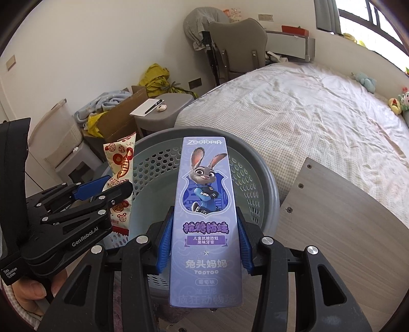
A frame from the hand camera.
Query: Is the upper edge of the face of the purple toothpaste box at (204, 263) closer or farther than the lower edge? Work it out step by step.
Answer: Normal (right, down, forward): x=0.02, y=-0.70, z=-0.71
Result: Farther.
